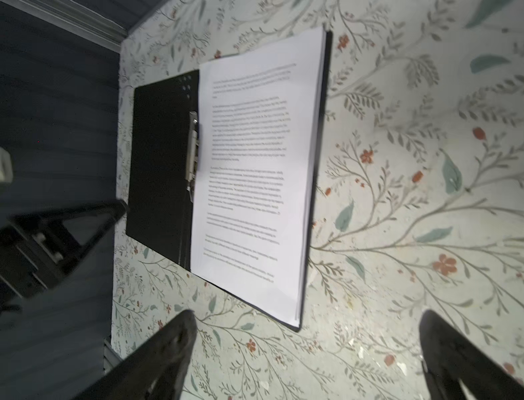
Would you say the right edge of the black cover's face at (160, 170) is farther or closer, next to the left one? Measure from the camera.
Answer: Closer
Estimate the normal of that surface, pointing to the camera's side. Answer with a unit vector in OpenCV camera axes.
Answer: (-0.70, -0.01, -0.71)
